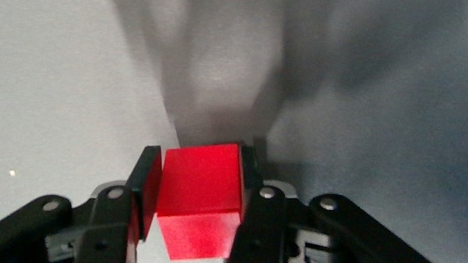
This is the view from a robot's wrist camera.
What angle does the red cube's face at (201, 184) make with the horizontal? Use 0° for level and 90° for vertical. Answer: 86°.
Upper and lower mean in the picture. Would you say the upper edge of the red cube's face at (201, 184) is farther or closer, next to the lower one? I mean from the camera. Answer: Farther.
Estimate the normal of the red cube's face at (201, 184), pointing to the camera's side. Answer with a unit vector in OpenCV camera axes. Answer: (-0.01, -0.69, -0.73)
